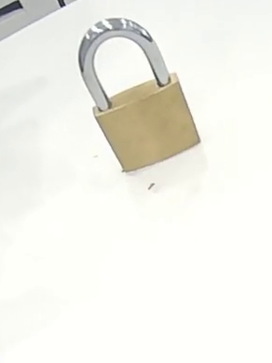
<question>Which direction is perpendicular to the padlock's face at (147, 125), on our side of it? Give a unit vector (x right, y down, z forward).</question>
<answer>x=0.05, y=0.50, z=-0.86</answer>
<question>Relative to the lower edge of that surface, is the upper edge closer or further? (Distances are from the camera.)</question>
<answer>closer</answer>
